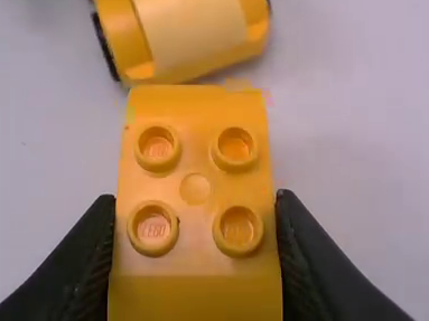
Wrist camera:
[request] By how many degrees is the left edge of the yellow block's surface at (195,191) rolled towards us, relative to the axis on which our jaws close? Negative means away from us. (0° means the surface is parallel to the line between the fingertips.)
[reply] 0
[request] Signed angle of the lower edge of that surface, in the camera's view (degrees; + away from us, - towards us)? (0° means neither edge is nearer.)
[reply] -17
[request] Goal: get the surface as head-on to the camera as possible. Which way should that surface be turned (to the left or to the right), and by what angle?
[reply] 0 degrees
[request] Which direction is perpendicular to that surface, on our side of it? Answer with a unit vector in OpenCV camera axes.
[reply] [0.04, -0.35, -0.94]
